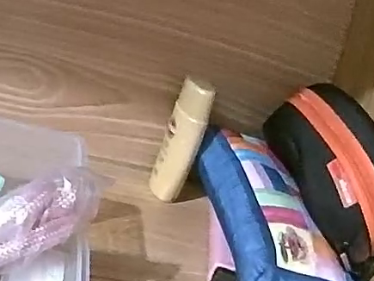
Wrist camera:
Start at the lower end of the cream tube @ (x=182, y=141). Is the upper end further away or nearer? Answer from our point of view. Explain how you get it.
Ends: upper (x=202, y=82); lower (x=159, y=199)
Axis, lower to upper (right, down, forward): (0.34, -0.85, -0.40)
Result: Nearer
